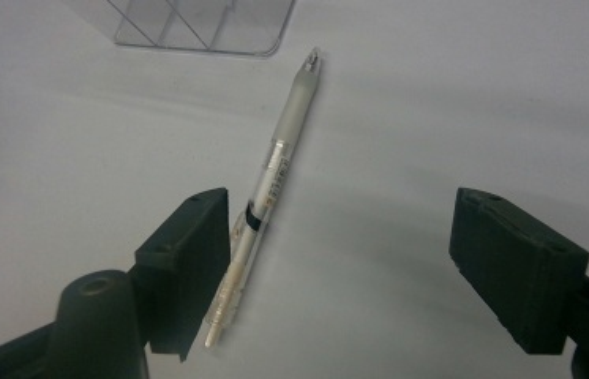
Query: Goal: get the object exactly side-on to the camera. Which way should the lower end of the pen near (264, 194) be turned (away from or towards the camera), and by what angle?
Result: Turn it 7 degrees away from the camera.
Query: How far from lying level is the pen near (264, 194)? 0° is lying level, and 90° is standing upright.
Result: 1 degree.
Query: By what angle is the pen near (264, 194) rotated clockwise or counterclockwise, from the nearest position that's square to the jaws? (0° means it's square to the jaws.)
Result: 20 degrees clockwise.
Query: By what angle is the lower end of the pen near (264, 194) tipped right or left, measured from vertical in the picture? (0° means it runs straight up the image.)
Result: 20 degrees left.
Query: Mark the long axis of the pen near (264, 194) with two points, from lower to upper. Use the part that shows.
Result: (210, 347) and (317, 48)
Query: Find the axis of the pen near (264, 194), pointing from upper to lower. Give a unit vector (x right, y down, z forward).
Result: [-0.32, 0.94, -0.14]
